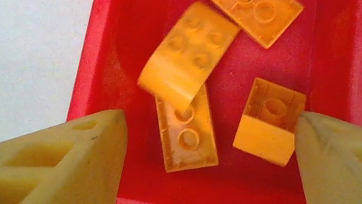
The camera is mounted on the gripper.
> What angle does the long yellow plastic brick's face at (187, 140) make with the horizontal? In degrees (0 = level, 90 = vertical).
6 degrees.
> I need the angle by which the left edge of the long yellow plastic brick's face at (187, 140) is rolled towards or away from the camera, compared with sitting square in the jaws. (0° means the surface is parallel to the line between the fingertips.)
3 degrees away from the camera.
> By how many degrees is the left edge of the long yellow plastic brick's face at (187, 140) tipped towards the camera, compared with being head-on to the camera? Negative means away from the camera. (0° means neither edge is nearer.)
-7
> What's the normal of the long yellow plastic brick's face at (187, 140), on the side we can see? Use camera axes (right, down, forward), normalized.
(-0.14, 0.05, -0.99)
